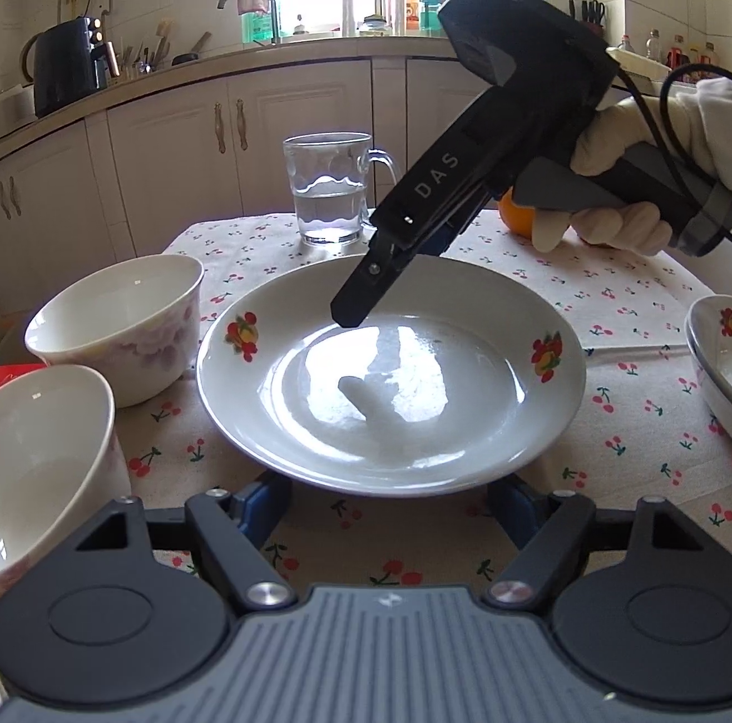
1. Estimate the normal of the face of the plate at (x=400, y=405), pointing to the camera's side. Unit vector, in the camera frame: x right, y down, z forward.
[-0.04, -0.77, -0.64]
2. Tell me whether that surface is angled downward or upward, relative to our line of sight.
up
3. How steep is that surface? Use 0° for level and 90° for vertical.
3 deg
